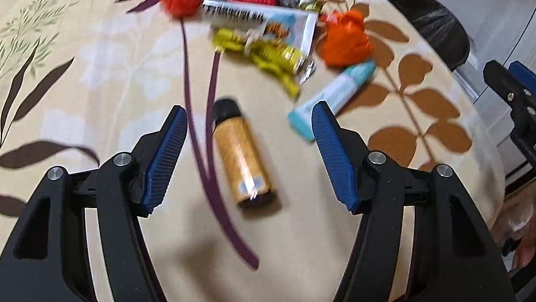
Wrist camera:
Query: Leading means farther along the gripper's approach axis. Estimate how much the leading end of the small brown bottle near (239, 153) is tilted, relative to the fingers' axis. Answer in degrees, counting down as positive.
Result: -26
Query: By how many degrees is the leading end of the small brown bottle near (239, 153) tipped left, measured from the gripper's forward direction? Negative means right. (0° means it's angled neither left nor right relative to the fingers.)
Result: 18
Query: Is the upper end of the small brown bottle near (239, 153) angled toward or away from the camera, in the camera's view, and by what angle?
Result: 25 deg away
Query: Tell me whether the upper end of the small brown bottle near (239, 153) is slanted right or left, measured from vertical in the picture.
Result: left
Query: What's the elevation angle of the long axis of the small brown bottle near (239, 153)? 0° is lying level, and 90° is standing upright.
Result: 1 deg
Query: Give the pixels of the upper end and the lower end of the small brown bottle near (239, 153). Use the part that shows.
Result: (222, 98) and (256, 207)
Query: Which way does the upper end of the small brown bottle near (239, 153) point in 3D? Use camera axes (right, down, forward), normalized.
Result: x=-0.33, y=-0.87, z=0.38
